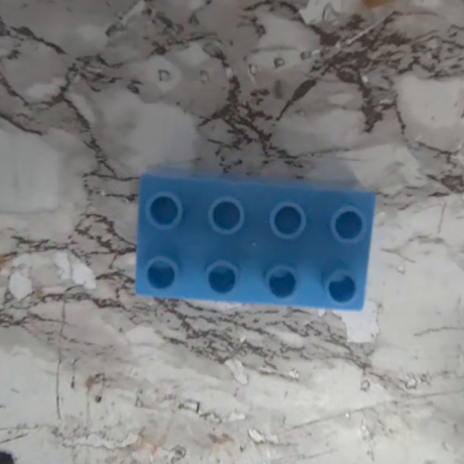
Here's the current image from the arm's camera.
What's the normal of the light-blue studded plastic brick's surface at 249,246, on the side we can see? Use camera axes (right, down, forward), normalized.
(0.01, 0.27, -0.96)
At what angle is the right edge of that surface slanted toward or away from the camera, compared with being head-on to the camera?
2° away.
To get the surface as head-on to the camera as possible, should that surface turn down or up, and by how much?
Turn it 17° up.
